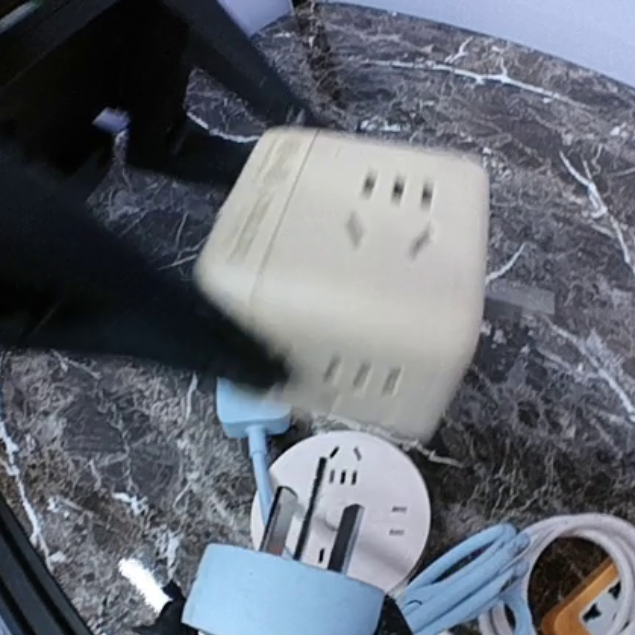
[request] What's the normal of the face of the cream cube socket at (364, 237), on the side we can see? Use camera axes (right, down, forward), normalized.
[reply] [-0.01, -0.52, -0.85]
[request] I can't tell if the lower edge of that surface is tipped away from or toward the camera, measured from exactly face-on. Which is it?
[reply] toward
